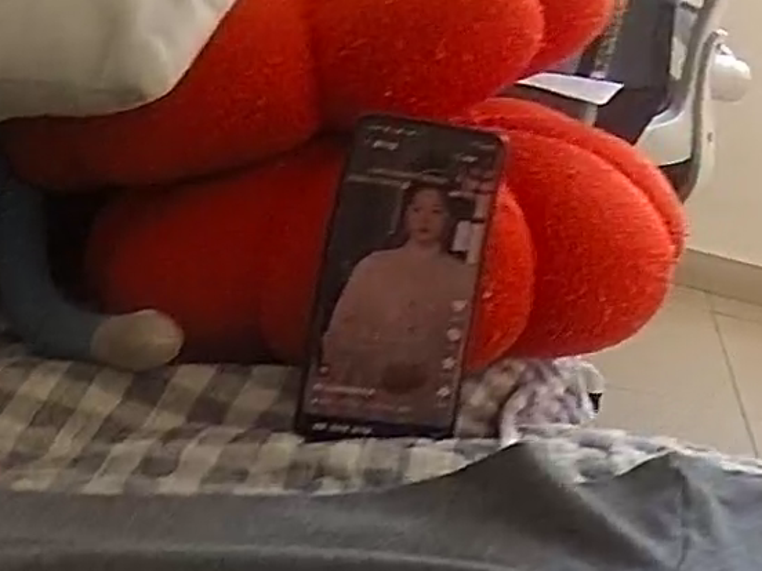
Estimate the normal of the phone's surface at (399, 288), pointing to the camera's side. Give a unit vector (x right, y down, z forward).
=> x=0.13, y=-0.15, z=-0.98
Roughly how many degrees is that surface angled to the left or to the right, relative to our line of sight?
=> to the right by 9°
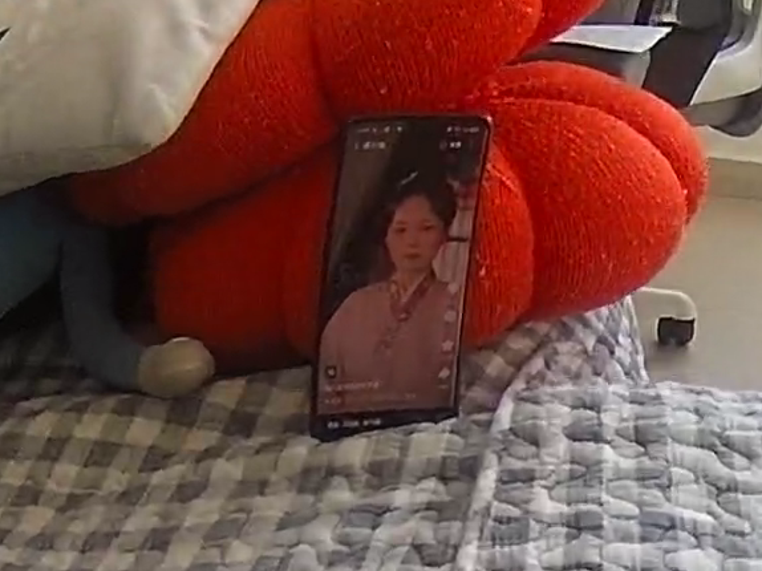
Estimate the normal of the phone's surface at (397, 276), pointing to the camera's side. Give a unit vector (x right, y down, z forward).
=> x=-0.02, y=-0.12, z=-0.99
